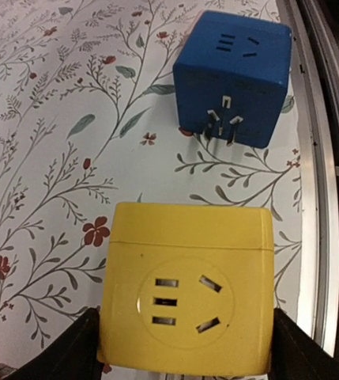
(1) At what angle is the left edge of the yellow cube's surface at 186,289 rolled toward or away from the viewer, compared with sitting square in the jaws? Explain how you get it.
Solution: Normal (right, down, forward): (-0.11, -0.40, -0.91)
Line between the fingertips: (1.00, 0.00, -0.05)
Result: 4° away.
